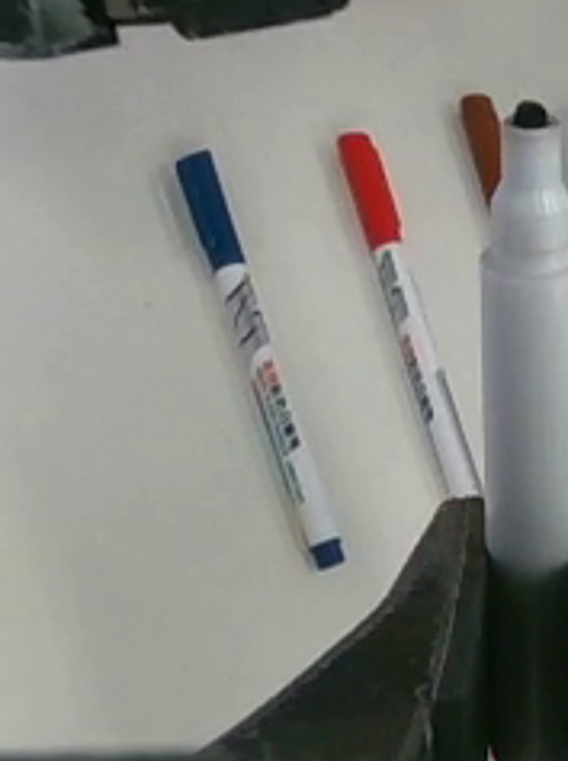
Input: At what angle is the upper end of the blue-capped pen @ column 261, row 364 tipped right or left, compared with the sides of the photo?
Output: 18 degrees left
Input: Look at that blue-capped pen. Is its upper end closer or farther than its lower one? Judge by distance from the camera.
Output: farther
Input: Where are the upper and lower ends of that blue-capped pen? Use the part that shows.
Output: column 191, row 155 and column 329, row 568
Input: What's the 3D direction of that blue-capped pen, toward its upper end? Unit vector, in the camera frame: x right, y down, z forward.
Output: (-0.31, -0.92, 0.22)
